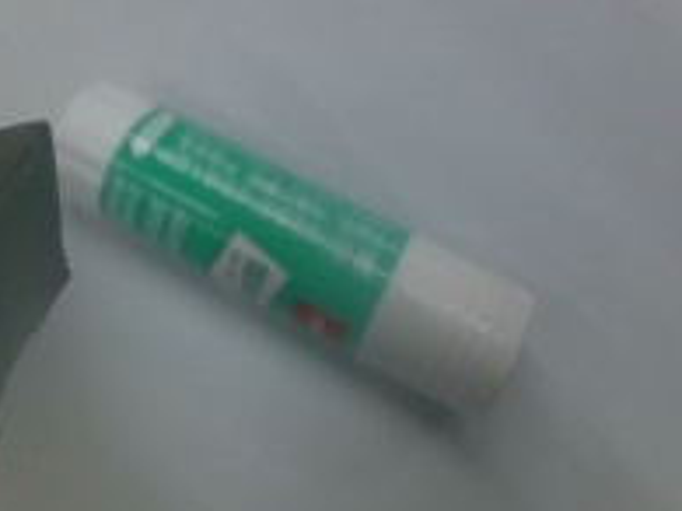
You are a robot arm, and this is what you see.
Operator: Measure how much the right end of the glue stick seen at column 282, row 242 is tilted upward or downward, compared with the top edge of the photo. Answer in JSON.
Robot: {"direction": "down", "degrees": 30}
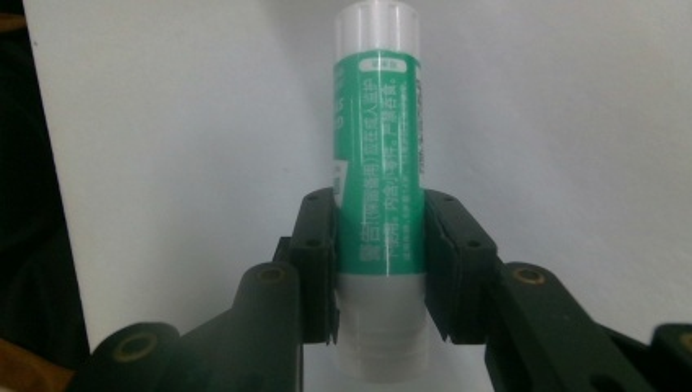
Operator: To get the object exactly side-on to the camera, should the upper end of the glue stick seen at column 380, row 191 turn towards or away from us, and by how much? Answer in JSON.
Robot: {"turn": "towards", "degrees": 3}
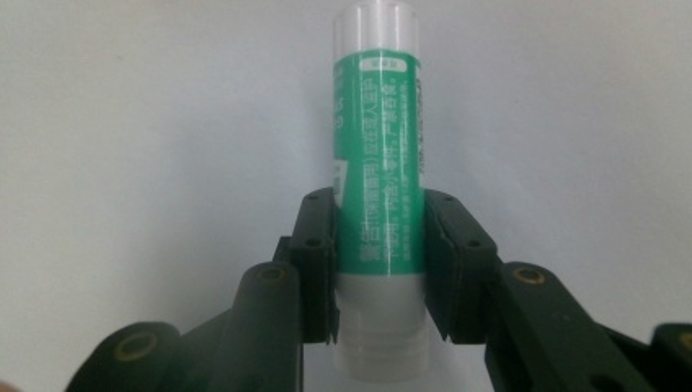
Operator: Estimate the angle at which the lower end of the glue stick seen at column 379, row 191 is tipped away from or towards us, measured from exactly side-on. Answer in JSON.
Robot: {"direction": "away", "degrees": 5}
